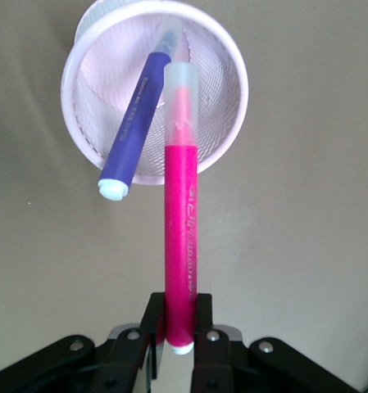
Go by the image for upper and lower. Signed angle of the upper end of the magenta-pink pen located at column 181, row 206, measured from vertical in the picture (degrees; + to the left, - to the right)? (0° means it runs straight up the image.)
0
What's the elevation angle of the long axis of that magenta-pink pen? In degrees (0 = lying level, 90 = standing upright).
32 degrees
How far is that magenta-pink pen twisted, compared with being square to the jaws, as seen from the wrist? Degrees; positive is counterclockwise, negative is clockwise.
-1
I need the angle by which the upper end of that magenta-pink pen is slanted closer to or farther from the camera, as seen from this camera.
7 degrees closer
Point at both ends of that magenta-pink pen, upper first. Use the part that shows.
column 181, row 62 and column 181, row 354
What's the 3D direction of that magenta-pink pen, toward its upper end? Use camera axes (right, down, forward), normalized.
(0.00, -1.00, -0.06)
